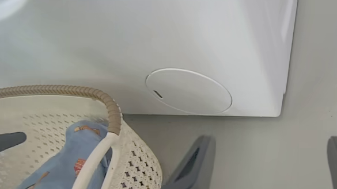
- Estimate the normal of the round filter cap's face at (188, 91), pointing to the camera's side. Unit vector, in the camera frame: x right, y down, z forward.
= (-0.29, 0.85, -0.45)
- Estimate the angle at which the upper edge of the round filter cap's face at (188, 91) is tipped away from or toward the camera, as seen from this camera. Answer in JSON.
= {"direction": "toward", "degrees": 61}
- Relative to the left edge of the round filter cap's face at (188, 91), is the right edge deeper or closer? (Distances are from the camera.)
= Closer
